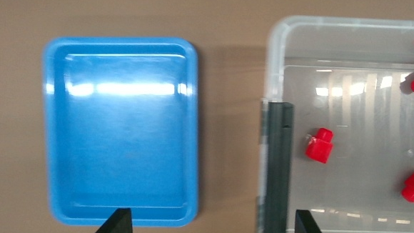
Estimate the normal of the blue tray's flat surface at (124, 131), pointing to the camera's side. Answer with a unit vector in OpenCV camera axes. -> (-0.08, 0.07, -0.99)
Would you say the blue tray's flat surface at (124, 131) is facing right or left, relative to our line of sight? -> left
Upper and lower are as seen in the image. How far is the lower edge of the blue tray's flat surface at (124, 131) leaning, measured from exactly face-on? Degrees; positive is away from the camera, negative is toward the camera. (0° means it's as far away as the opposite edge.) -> 7
